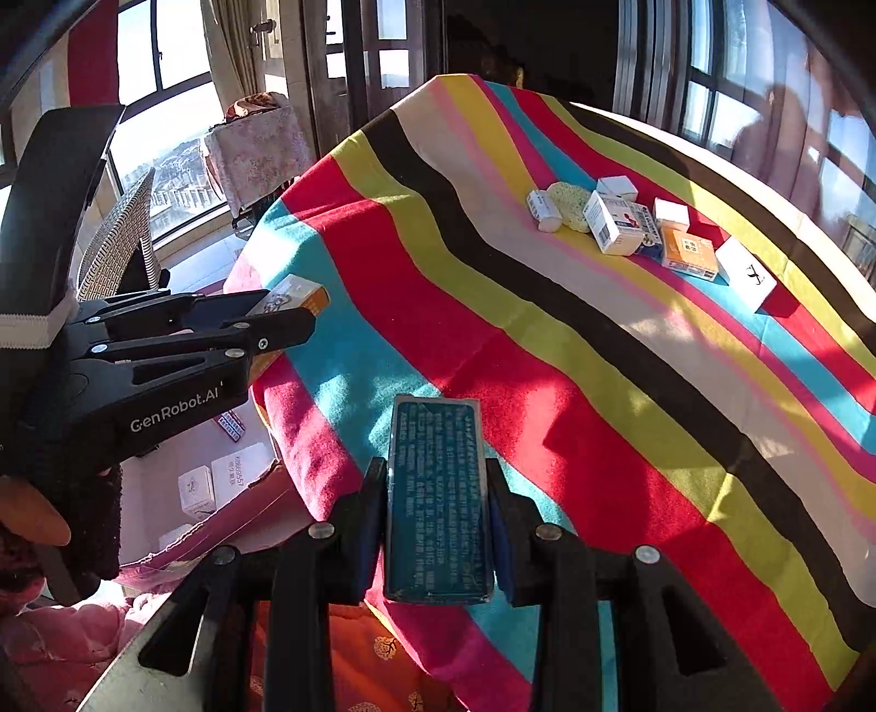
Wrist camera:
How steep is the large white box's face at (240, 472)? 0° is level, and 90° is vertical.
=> 6°
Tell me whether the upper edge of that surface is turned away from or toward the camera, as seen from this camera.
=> away
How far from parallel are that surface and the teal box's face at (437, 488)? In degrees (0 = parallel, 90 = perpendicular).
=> 11°
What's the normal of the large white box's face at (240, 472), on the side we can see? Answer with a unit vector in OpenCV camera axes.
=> (-0.03, -0.75, -0.65)
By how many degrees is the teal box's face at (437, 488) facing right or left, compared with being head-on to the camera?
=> 4° right
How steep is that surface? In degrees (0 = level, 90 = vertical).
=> 5°
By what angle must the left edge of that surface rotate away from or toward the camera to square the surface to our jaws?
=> turn it 3° away from the camera
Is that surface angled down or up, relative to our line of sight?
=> up
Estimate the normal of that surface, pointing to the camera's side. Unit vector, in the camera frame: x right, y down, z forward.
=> (0.06, -0.64, -0.77)
